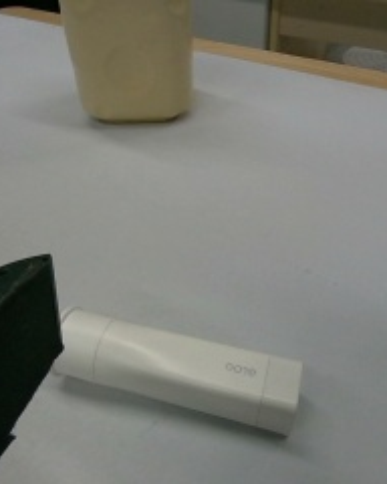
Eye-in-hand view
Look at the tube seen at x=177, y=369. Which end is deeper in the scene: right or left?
Left

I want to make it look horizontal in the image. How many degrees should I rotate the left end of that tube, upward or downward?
Turn it 14° down

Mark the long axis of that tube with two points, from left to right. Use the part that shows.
x=54, y=338 and x=298, y=400

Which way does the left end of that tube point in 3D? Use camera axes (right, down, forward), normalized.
x=-0.96, y=-0.20, z=0.21

